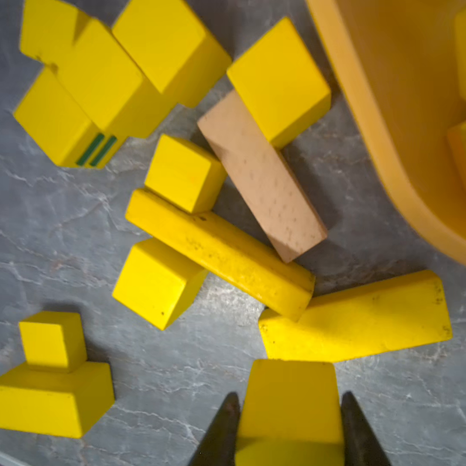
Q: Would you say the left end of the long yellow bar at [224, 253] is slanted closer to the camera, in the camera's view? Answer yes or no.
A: no
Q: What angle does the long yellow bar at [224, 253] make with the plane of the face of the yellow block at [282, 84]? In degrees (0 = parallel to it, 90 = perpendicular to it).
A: 3°
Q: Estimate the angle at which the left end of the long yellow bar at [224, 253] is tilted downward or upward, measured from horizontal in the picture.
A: 28° up
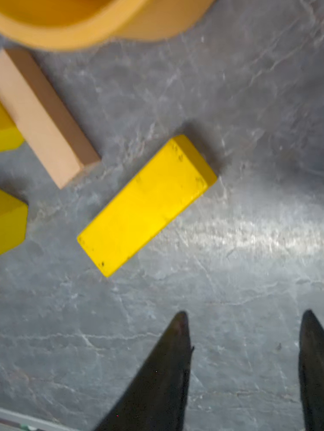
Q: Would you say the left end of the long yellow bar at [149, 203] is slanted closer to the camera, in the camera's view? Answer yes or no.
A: no
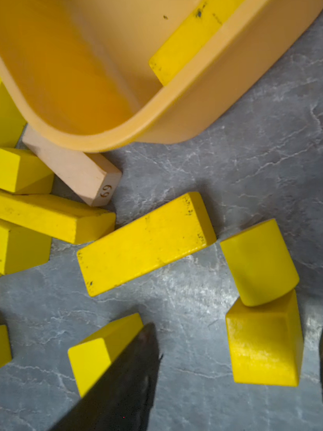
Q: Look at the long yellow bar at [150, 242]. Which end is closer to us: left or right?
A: right
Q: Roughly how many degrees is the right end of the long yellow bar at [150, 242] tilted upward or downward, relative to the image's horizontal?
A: 26° up
